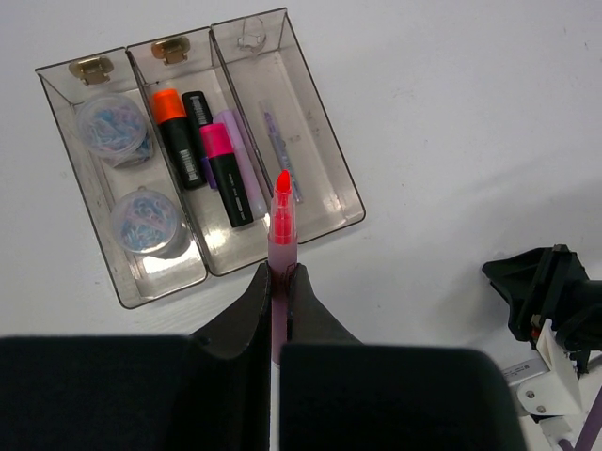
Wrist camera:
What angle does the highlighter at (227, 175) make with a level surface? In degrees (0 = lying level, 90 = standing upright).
7°
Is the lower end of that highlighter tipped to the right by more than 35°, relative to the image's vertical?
no
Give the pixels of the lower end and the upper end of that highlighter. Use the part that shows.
(244, 225) and (209, 124)
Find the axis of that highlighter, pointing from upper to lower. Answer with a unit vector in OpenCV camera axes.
x=0.32, y=0.94, z=0.06
